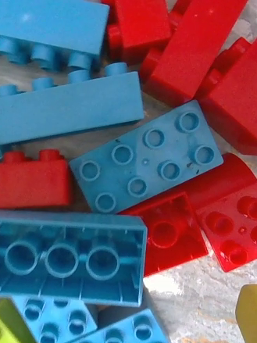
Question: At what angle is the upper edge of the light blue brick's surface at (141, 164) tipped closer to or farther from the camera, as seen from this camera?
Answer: closer to the camera by 2 degrees

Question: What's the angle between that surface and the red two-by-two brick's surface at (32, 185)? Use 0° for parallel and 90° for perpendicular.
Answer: 8 degrees

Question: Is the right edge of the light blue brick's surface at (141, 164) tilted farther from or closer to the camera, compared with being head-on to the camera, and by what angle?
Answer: farther from the camera by 7 degrees

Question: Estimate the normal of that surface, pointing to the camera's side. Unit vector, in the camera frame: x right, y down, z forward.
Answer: x=0.08, y=0.06, z=-1.00

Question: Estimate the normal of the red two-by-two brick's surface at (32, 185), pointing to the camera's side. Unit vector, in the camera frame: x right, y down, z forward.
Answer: x=0.08, y=-0.08, z=-0.99

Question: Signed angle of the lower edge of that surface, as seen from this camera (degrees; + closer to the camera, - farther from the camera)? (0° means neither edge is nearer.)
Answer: 2

